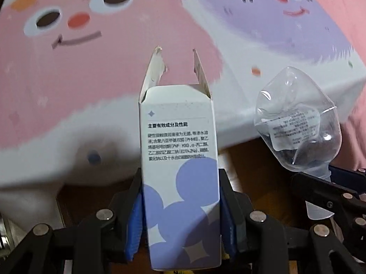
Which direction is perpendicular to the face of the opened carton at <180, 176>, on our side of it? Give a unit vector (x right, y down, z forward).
[0.03, -0.15, -0.99]
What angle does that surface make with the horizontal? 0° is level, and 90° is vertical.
11 deg
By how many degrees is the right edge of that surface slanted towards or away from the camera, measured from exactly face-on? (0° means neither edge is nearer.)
away from the camera by 1 deg
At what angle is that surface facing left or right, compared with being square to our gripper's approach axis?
0 deg
